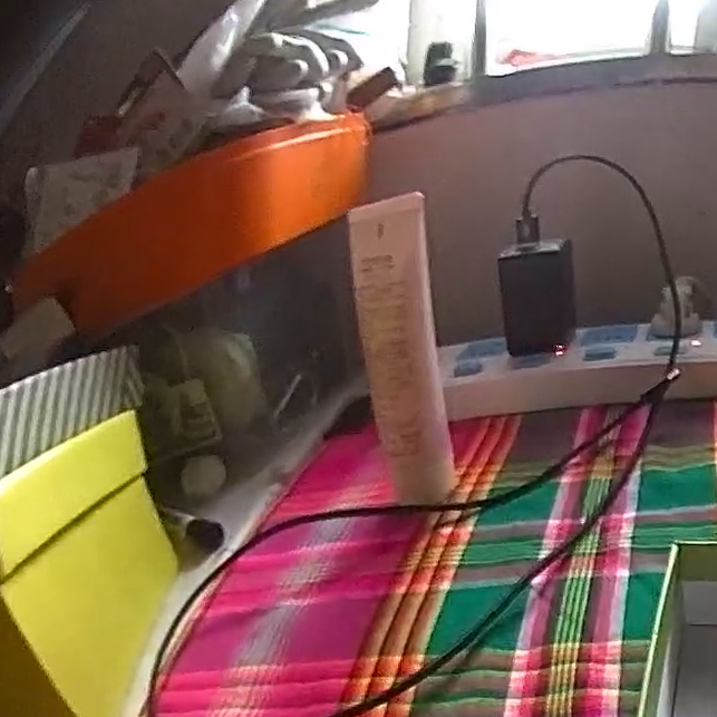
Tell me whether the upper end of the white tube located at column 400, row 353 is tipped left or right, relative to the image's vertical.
Left
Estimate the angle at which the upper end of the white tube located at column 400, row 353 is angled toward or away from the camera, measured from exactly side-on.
Toward by 11°
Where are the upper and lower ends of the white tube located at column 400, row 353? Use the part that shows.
column 383, row 200 and column 432, row 505
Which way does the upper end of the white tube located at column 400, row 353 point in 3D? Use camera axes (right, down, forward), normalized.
[-0.26, -0.95, -0.18]
